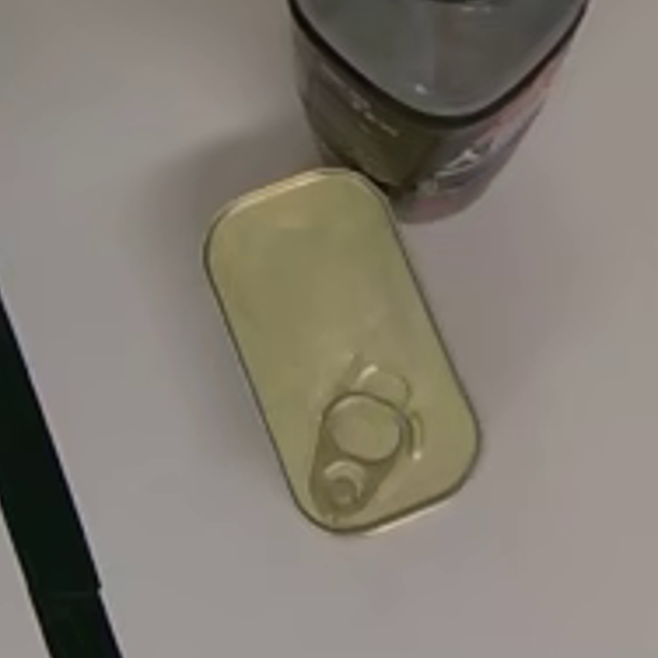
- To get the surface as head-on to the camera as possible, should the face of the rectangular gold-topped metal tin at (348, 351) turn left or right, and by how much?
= Turn it right by 1 deg
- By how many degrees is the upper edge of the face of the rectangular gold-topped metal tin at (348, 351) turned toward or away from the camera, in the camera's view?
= Away by 8 deg
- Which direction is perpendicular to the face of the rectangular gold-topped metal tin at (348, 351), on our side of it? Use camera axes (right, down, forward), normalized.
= (-0.03, -0.16, -0.99)
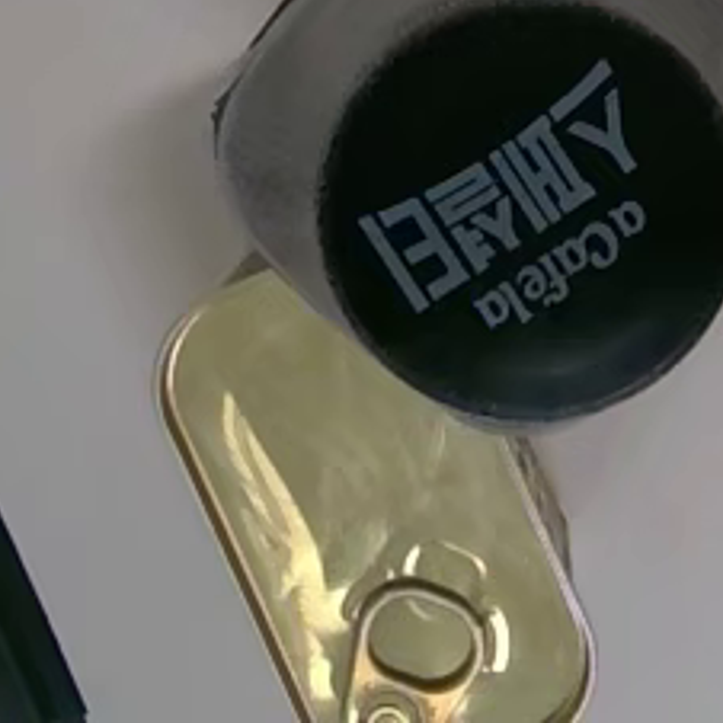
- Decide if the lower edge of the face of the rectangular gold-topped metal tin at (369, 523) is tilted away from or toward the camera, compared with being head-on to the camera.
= Away
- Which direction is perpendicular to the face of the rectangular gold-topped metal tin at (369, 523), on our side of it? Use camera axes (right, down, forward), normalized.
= (-0.12, 0.35, -0.93)
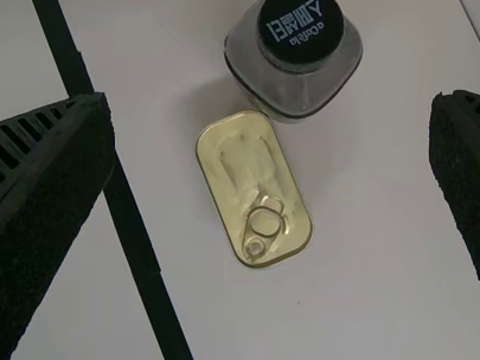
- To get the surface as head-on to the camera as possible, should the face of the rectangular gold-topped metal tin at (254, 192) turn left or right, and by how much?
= Turn it right by 3 deg
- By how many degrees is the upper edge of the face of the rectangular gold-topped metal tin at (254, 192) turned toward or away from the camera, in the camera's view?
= Toward by 7 deg
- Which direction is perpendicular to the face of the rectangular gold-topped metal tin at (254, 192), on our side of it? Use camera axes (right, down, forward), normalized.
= (-0.09, 0.10, -0.99)
